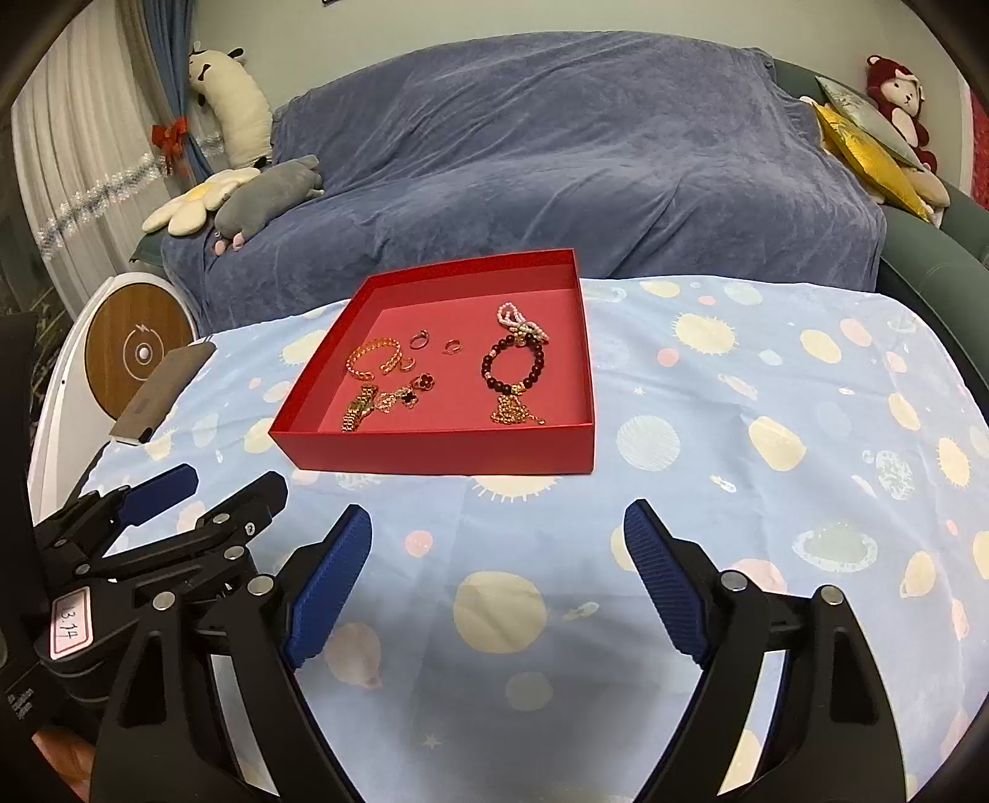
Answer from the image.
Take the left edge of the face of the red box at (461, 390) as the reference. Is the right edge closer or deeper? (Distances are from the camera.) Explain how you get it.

Normal (right, down, forward): x=-0.18, y=-0.68, z=-0.71
Result: closer

